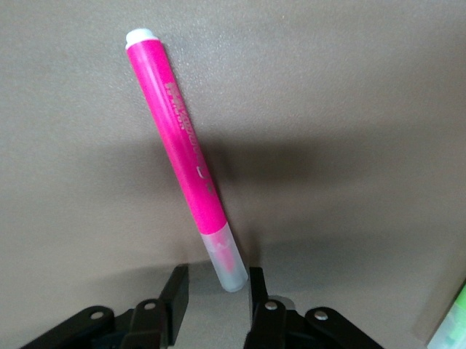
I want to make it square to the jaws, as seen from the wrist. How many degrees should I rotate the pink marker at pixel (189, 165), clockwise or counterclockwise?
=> turn it clockwise by 17 degrees
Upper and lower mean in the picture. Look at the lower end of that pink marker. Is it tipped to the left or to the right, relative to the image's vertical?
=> to the right
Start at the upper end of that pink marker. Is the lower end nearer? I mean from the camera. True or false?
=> false
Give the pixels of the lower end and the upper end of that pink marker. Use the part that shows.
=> (236, 290) and (138, 28)
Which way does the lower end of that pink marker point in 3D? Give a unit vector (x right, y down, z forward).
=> [0.30, 0.91, 0.27]
